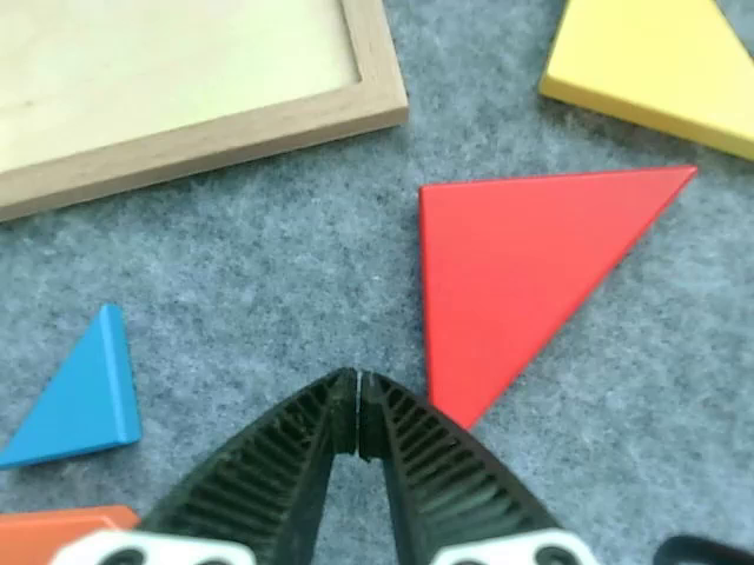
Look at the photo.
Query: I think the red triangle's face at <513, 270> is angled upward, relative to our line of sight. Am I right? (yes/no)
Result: yes
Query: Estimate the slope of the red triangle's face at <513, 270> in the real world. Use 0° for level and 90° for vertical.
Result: 3 degrees
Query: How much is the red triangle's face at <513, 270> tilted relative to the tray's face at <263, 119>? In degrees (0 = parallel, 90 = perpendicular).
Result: 3 degrees
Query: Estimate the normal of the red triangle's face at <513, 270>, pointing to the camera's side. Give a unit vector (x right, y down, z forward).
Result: x=-0.11, y=-0.16, z=-0.98
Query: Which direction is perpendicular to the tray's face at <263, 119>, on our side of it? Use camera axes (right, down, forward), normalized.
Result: x=-0.06, y=-0.17, z=-0.98
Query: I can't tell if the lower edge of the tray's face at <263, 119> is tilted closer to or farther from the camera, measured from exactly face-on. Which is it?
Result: closer
